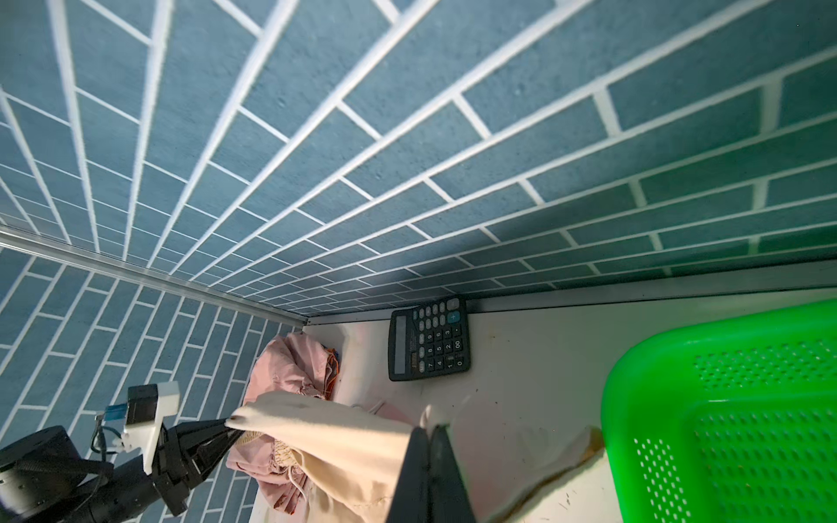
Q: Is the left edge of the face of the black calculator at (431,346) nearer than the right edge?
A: no
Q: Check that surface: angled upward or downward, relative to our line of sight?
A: up
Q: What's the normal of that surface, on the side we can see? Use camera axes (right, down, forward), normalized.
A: (-0.58, -0.39, -0.71)
